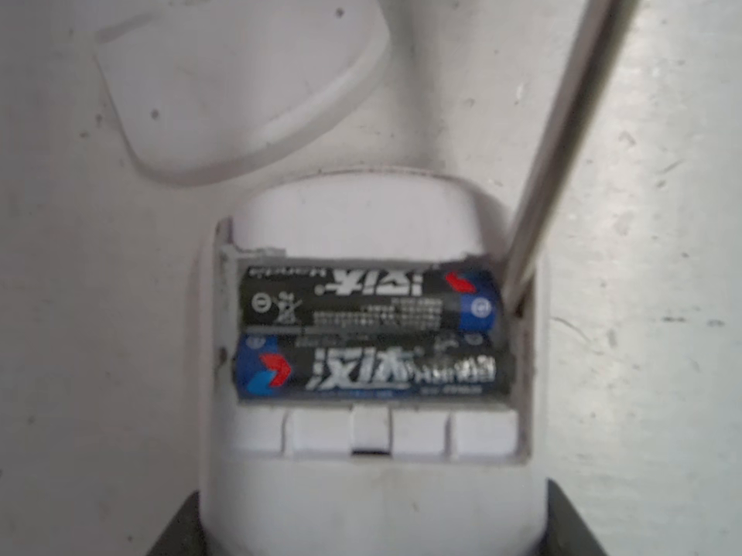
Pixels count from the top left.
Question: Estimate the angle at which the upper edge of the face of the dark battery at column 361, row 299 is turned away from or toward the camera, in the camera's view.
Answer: 0°.

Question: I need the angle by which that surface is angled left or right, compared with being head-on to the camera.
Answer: 0°.

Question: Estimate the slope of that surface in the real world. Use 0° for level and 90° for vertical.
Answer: 11°.

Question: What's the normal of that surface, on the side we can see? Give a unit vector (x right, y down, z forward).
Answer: (0.02, -0.04, -1.00)

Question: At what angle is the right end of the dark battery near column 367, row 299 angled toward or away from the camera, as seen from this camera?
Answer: 1° away from the camera.

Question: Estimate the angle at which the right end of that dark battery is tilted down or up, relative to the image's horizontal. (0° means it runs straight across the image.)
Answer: 0°.

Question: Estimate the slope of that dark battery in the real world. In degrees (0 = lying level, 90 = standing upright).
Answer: 2°.

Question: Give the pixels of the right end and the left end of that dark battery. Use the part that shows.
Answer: column 498, row 299 and column 239, row 299

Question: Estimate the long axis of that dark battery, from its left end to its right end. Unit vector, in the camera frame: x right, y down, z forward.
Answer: (1.00, -0.01, 0.03)

